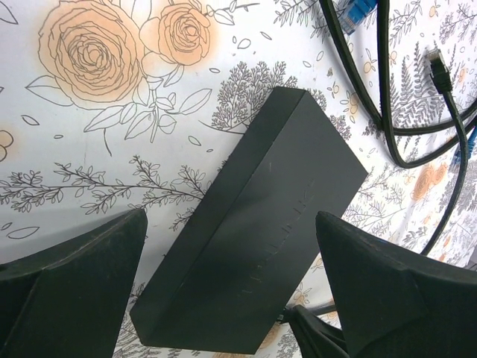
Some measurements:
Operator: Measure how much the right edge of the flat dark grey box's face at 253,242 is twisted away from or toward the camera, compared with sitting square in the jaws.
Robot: Away from the camera by 33°.
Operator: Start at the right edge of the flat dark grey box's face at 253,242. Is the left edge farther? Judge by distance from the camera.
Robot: No.
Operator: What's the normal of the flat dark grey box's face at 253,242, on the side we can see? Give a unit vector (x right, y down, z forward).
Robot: [0.55, 0.31, -0.77]
